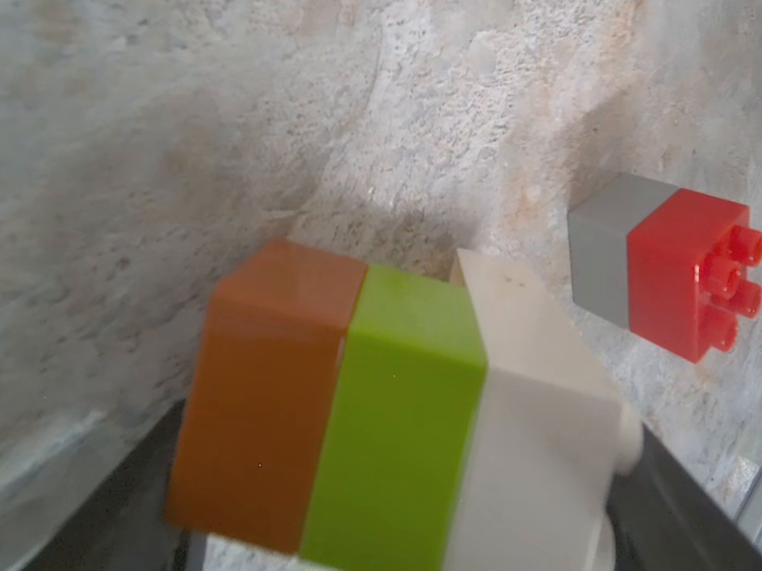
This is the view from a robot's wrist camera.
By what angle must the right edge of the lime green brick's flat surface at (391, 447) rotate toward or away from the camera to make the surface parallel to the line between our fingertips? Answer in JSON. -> {"turn": "toward", "degrees": 2}
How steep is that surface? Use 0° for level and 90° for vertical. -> 38°
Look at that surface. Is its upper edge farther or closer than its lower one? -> Closer
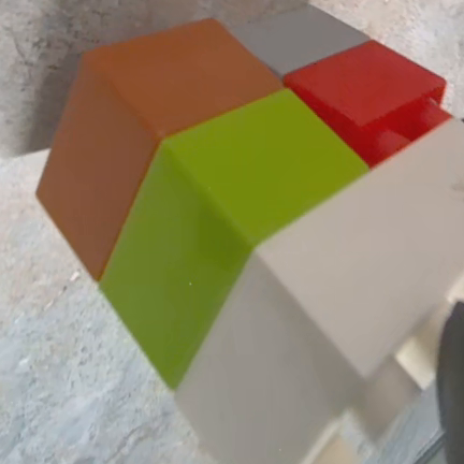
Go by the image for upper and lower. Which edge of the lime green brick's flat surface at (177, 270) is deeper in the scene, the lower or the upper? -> The lower edge
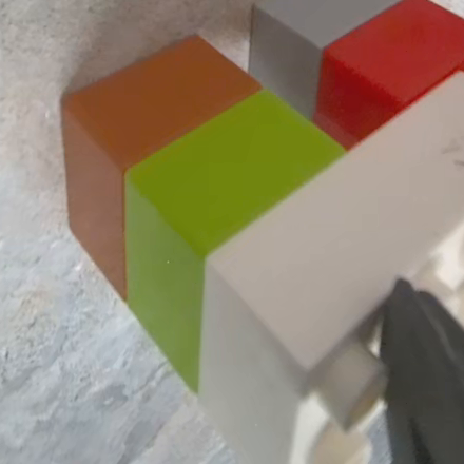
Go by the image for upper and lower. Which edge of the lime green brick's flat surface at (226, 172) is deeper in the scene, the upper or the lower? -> The upper edge
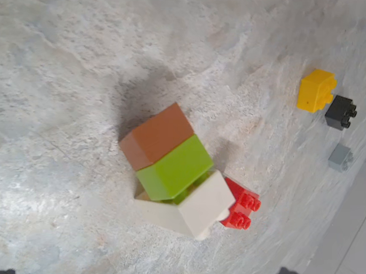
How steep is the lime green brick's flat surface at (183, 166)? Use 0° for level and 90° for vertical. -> 40°
